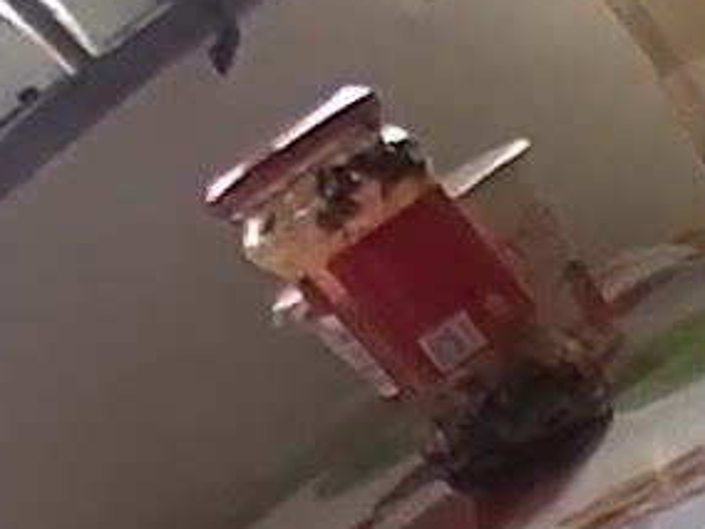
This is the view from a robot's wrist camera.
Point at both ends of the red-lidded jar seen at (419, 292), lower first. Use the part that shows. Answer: (558, 454) and (273, 137)
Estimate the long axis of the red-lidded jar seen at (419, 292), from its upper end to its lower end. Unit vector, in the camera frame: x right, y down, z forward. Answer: [0.64, 0.76, 0.07]
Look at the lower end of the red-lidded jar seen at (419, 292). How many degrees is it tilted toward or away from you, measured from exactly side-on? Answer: 7° away
